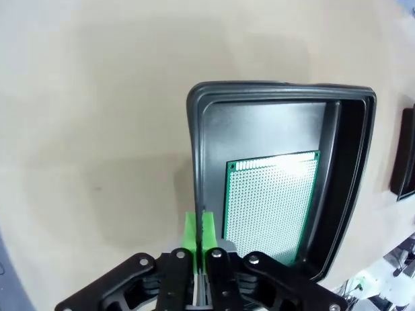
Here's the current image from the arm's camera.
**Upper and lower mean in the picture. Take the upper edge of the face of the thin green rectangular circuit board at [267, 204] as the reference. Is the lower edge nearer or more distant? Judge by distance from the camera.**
more distant

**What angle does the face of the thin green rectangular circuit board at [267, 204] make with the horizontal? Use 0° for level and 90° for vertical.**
8°

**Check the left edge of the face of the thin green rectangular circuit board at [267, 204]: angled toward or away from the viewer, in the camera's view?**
toward the viewer

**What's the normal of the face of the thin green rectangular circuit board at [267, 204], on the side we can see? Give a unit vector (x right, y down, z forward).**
(0.27, 0.37, -0.89)

